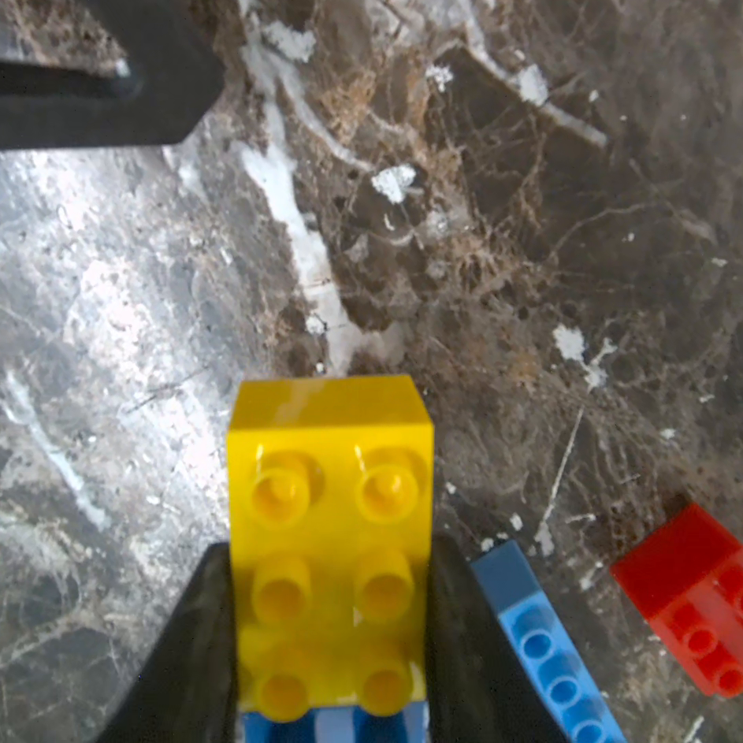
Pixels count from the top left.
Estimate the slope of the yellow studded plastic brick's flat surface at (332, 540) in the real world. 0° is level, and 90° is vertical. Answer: 7°
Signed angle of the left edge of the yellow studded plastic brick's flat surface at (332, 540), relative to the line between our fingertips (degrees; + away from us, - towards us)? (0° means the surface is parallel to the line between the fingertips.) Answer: -3
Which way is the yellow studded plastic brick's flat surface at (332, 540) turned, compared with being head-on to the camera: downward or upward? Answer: downward
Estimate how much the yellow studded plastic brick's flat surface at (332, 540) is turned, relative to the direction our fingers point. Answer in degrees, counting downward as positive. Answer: -21
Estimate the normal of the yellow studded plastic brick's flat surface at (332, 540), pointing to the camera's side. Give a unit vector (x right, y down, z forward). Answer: (0.11, 0.27, -0.96)
